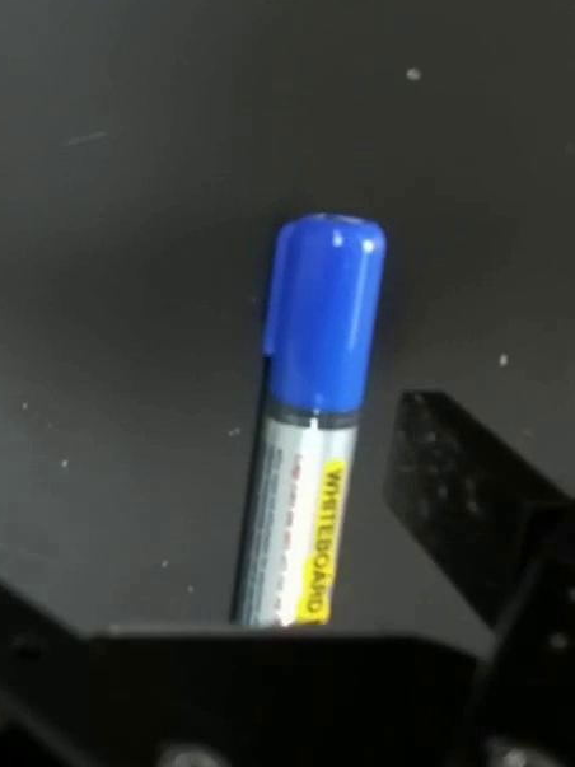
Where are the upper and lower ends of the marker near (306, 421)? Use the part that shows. (339, 215) and (273, 632)
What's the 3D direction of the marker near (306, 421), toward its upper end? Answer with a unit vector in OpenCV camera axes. [0.15, -0.96, -0.26]
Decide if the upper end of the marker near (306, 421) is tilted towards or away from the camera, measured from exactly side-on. towards
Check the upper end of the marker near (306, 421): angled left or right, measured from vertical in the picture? right
